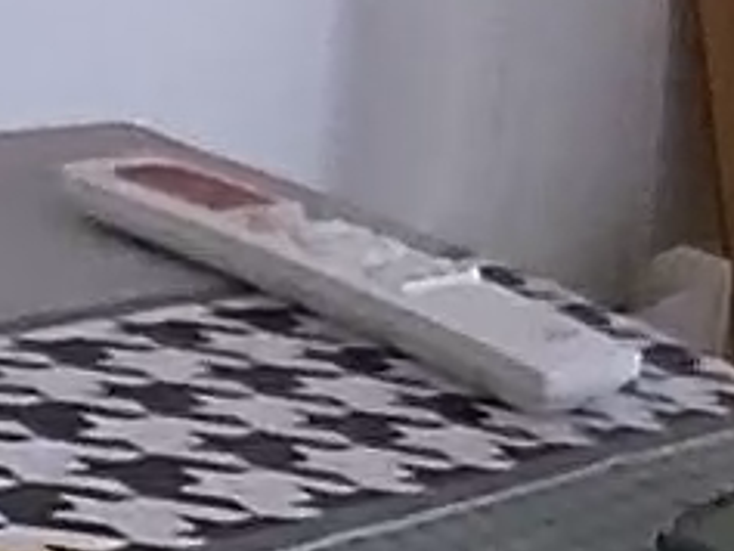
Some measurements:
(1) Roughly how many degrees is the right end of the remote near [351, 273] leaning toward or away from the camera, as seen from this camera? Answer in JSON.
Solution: {"direction": "toward", "degrees": 38}
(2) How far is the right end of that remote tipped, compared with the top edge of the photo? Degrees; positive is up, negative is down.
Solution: -23
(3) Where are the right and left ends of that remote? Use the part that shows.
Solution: [627, 400] and [69, 159]
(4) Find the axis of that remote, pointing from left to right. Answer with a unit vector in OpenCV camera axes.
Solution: (0.75, 0.30, -0.59)
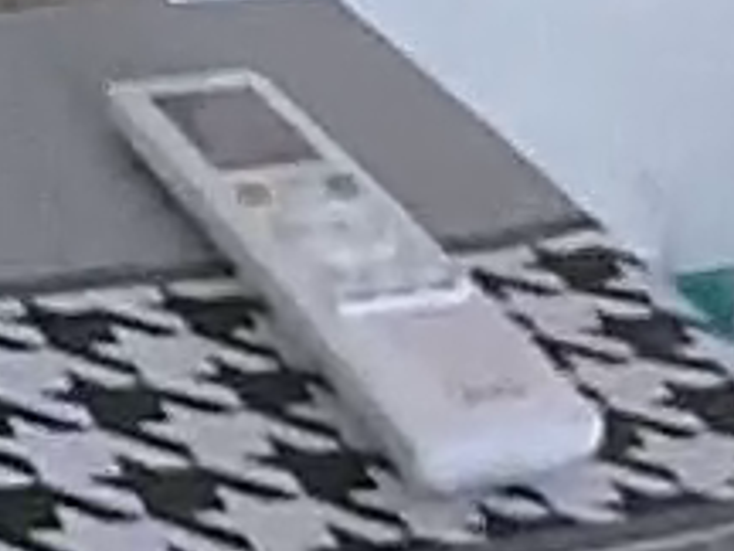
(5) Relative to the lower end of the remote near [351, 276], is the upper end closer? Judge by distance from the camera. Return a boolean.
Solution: False
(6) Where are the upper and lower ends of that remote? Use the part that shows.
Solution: [144, 49] and [550, 509]
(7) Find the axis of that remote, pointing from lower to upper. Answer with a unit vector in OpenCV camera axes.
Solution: (-0.45, -0.47, 0.76)
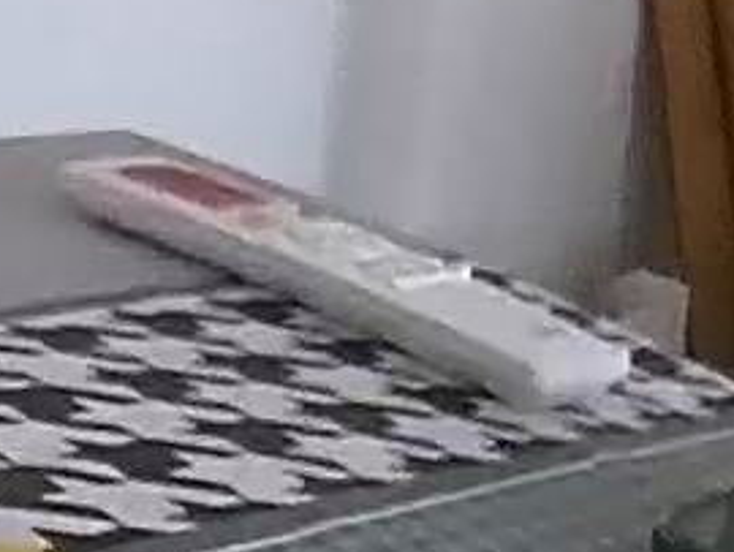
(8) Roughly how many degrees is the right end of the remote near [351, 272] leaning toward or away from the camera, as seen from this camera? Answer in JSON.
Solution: {"direction": "toward", "degrees": 38}
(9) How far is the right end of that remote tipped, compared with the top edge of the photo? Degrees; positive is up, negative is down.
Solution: -24
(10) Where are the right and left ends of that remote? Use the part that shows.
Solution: [626, 404] and [67, 159]
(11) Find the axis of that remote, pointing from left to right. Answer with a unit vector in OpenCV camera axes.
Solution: (0.75, 0.31, -0.58)
